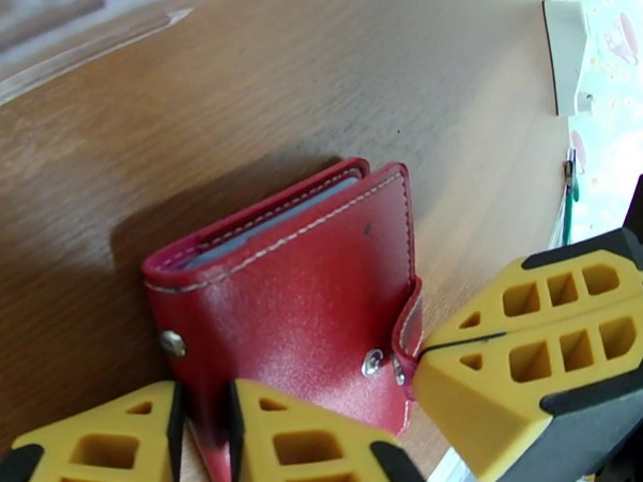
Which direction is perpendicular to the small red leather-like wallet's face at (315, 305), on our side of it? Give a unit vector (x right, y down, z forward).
[0.73, 0.14, -0.66]
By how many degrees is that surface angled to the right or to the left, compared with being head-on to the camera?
to the right by 48 degrees
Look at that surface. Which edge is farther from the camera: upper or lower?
the lower edge
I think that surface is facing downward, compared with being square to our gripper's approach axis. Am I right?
no
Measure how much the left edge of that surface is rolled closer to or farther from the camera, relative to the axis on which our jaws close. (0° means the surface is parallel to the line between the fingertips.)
closer to the camera by 33 degrees
